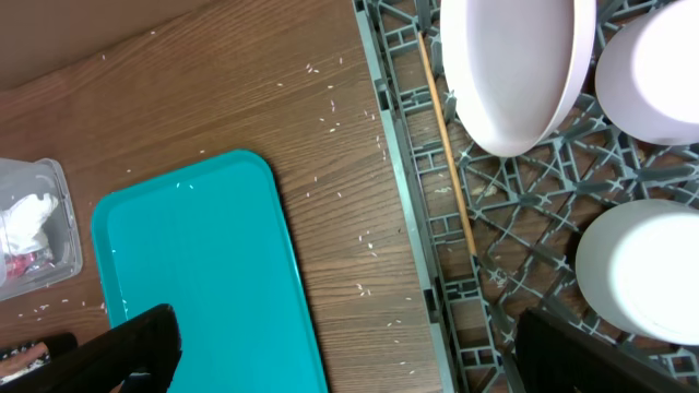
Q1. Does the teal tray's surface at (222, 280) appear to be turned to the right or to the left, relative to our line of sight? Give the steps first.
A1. Normal (right, down, forward): [-0.26, 0.00, -0.97]
Result: To the left.

